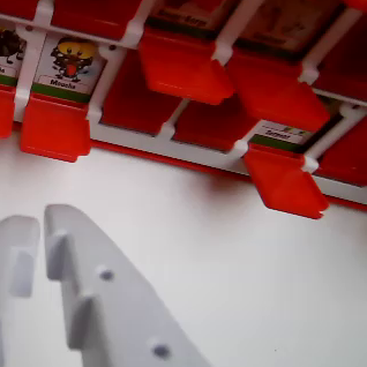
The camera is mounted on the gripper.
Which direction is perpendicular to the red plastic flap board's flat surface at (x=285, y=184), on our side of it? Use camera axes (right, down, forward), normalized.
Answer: [0.41, -0.70, -0.59]
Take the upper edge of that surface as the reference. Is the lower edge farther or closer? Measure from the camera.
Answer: closer
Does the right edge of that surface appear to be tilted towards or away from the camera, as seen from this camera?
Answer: away
